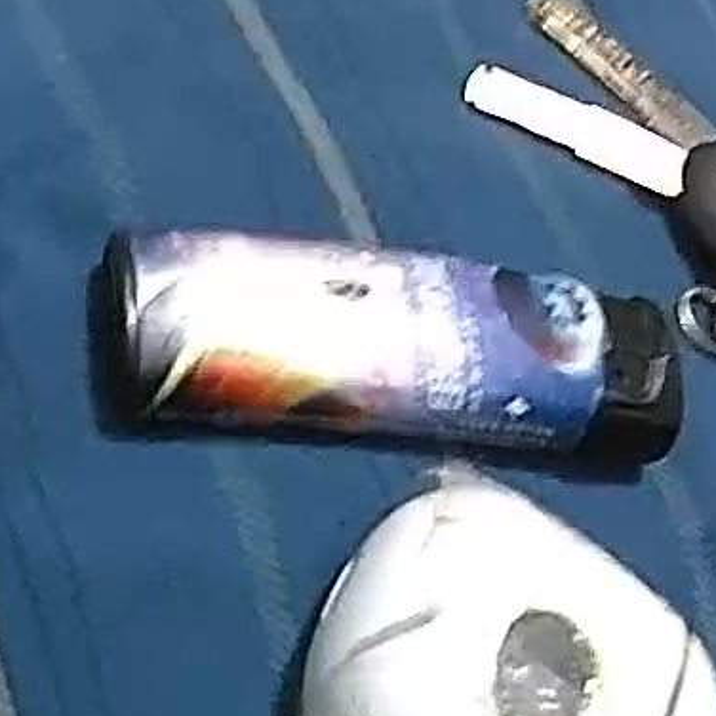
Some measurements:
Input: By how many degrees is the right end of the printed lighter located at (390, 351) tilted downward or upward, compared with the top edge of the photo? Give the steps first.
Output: Ends: right (683, 389); left (94, 335)
Result: 5° downward.
